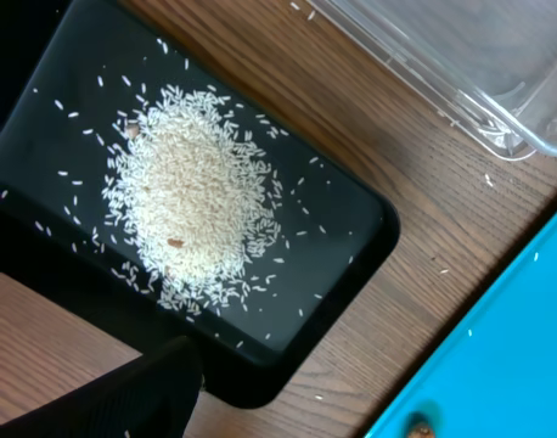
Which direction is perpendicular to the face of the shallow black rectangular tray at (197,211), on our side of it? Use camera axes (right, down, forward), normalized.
(-0.23, 0.23, -0.95)
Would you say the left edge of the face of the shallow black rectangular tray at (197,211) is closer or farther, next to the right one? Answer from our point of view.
Farther.
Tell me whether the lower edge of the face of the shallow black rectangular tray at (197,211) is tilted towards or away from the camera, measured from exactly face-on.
Away.
